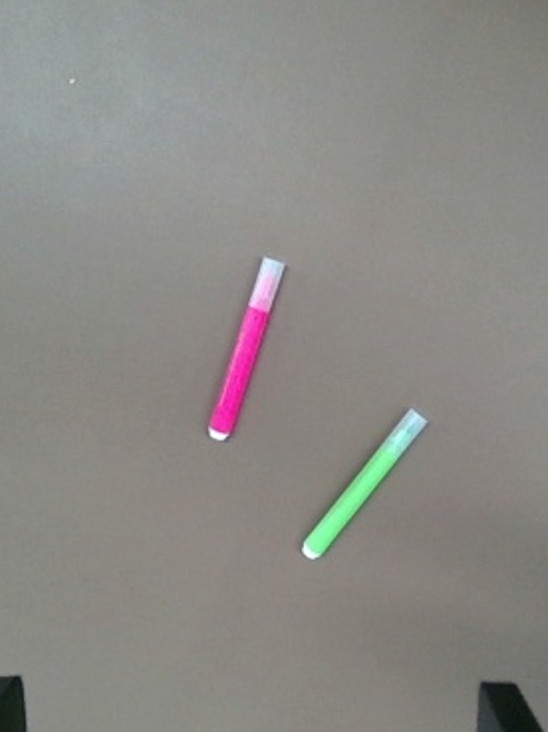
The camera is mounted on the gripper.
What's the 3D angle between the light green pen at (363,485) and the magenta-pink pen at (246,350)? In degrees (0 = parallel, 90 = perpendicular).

19°

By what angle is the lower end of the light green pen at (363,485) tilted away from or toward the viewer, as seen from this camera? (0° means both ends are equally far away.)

11° away from the viewer

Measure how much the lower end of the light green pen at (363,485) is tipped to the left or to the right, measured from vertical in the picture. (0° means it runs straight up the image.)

39° to the left

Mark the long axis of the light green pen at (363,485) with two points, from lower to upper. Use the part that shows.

(306,556) and (419,414)

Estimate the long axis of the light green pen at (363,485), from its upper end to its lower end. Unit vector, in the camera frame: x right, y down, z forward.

(-0.60, 0.79, 0.13)

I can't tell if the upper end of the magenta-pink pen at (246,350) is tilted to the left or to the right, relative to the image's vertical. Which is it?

to the right

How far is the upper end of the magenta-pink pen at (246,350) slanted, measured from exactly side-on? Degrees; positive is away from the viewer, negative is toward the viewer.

-7

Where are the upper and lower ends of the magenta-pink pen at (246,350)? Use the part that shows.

(275,260) and (217,440)

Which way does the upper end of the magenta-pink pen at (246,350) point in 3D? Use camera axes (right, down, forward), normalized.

(0.31, -0.94, -0.13)

